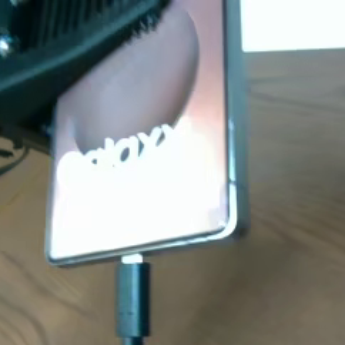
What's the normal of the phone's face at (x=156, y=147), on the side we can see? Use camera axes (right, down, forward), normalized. [-0.61, -0.27, -0.74]
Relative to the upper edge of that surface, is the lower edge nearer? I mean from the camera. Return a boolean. True
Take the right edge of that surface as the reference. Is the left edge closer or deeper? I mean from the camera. Deeper
